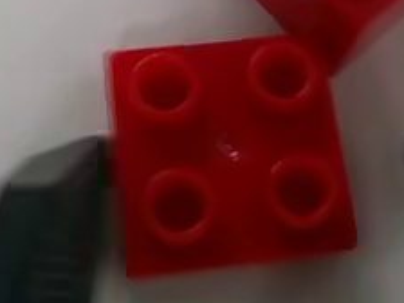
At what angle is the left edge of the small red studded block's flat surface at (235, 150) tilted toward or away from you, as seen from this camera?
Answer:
Toward me by 6 degrees.
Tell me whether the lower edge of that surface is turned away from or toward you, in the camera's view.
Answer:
Toward me.
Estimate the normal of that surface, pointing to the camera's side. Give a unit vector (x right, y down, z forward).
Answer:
x=0.06, y=-0.25, z=-0.97
